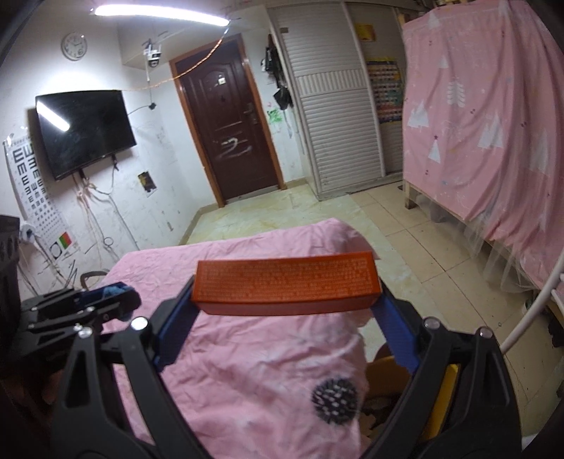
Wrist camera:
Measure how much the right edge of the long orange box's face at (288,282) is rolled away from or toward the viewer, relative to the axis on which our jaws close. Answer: toward the viewer by 3 degrees
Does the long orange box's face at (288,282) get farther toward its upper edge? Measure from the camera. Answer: yep
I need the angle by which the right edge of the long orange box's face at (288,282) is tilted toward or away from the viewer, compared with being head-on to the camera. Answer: toward the viewer by 2 degrees
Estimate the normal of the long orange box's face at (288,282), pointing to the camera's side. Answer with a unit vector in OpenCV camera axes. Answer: [-0.06, -0.57, -0.82]
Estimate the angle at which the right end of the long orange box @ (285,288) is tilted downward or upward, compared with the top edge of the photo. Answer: upward by 5 degrees
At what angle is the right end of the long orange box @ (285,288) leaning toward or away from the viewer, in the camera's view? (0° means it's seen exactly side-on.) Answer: toward the viewer by 2 degrees
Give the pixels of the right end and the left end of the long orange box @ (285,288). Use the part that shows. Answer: (380,275) and (190,291)
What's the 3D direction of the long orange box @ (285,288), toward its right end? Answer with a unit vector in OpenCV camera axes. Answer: [1.00, -0.09, -0.02]
